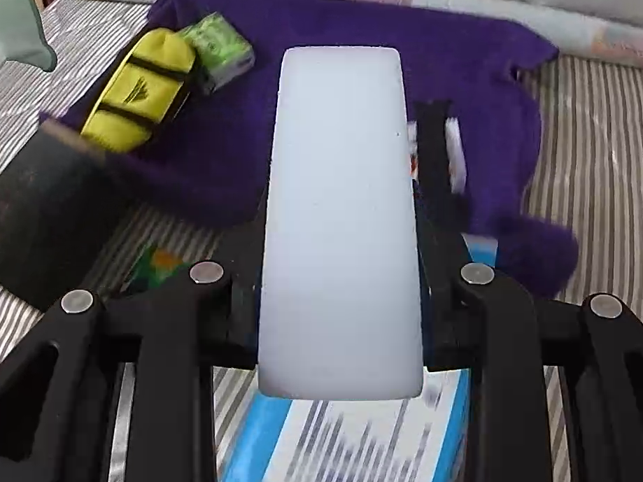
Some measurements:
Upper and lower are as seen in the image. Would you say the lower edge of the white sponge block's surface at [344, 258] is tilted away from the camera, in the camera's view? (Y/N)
N
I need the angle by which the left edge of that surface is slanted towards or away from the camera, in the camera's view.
7° away from the camera.
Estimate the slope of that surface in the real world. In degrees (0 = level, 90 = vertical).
12°.
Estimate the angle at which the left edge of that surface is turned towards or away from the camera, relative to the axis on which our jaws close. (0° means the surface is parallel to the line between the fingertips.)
7° away from the camera.
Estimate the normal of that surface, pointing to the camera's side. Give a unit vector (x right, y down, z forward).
(-0.17, -0.22, -0.96)
